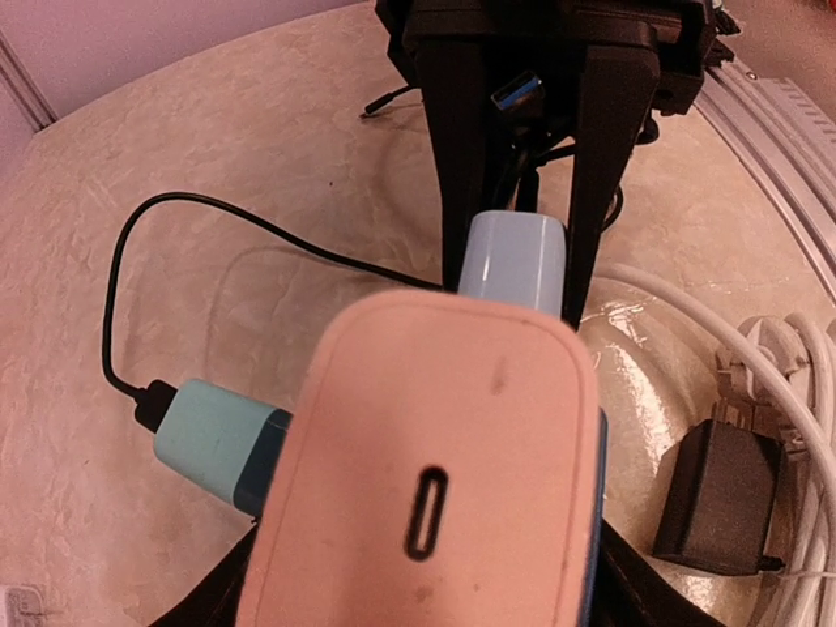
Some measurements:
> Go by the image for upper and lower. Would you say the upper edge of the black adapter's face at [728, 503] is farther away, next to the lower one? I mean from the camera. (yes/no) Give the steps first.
Normal (right, down, forward): (-0.12, -0.51, -0.85)
Result: Yes
